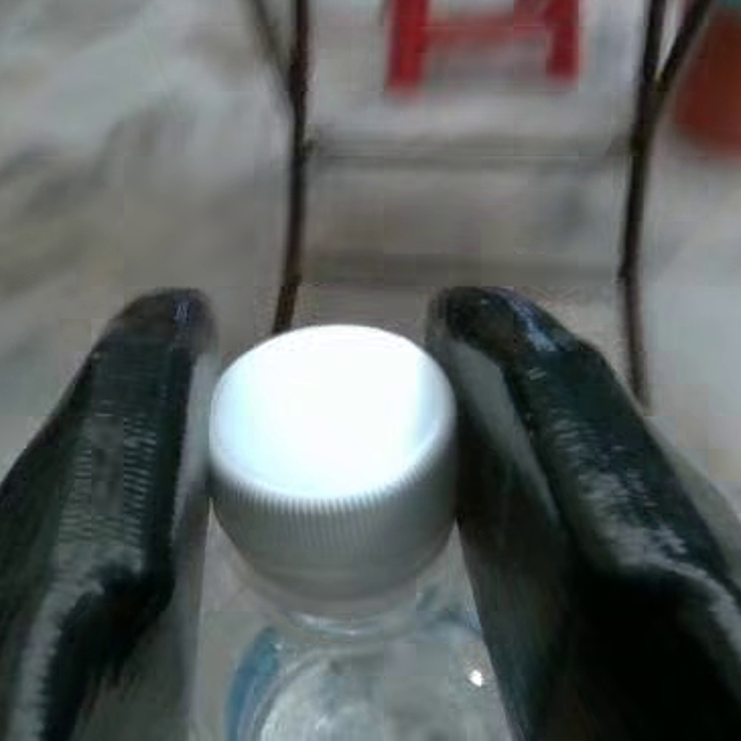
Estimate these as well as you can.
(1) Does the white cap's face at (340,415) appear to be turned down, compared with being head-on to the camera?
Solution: no
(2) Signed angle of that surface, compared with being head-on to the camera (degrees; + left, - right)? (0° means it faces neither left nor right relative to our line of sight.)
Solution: 6
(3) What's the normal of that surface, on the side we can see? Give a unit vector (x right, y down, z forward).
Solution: [-0.06, -0.70, -0.71]
